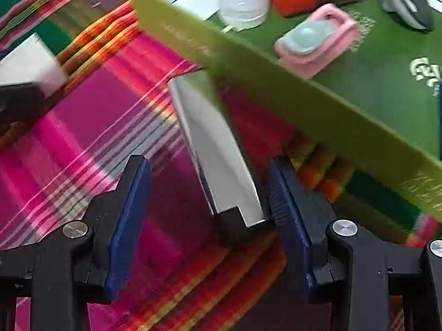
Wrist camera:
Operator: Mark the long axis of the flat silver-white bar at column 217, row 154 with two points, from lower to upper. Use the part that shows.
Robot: column 249, row 235 and column 185, row 72
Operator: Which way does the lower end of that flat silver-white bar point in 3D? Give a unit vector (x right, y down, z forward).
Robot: (0.36, 0.91, -0.23)
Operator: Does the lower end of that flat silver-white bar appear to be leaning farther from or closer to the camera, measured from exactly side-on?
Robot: Closer
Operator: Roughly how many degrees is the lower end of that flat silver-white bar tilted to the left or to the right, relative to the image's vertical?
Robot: Right by 22°
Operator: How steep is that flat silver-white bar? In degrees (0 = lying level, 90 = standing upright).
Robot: 8°
